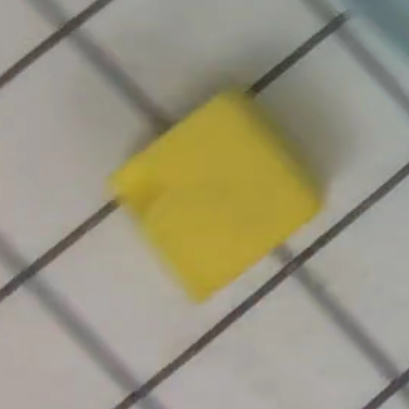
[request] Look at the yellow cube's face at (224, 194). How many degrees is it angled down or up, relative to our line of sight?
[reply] Down by 10°
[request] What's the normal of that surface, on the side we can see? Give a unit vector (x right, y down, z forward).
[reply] [-0.11, 0.17, -0.98]
